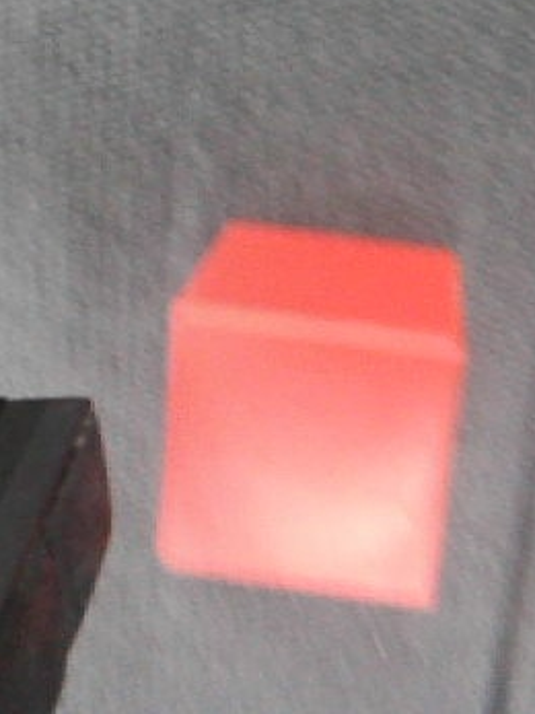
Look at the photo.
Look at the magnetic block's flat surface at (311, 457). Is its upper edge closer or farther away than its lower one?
Closer.
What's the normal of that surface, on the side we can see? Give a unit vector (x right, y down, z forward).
[-0.16, 0.33, -0.93]
